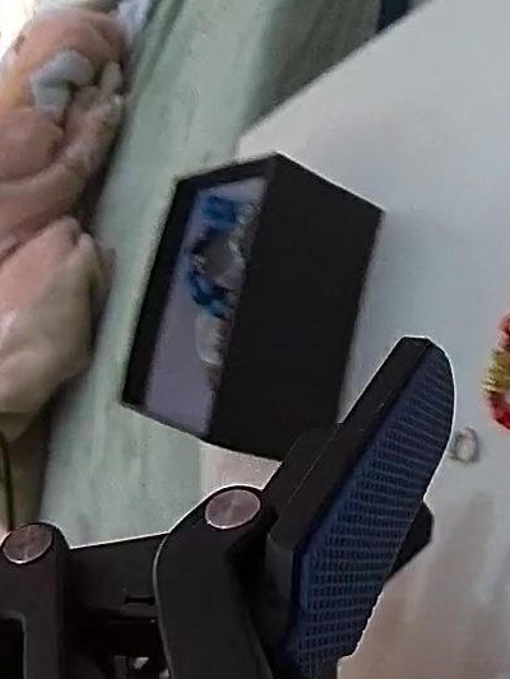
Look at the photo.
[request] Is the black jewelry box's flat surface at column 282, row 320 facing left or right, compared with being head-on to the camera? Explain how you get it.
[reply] Normal (right, down, forward): (0.48, 0.04, -0.88)
Result: right
